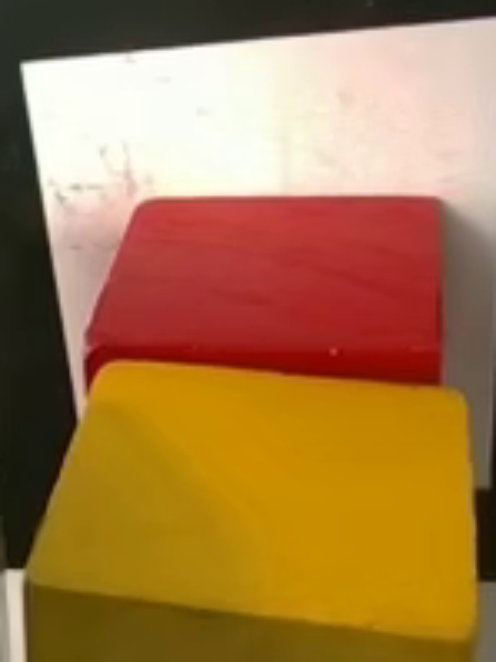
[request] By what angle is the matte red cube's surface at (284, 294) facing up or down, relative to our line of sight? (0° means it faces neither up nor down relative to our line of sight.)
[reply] up by 61°
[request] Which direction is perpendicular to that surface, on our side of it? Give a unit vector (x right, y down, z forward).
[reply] [-0.01, -0.86, -0.51]
